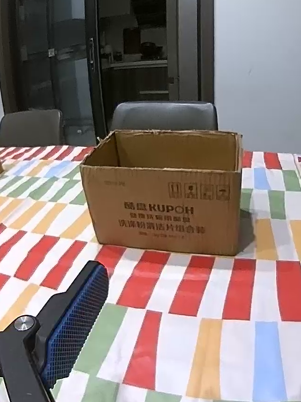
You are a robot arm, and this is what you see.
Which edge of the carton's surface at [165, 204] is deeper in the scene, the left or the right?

left

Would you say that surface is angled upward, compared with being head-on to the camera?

no

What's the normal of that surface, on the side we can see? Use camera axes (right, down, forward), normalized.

[-0.27, 0.57, -0.78]

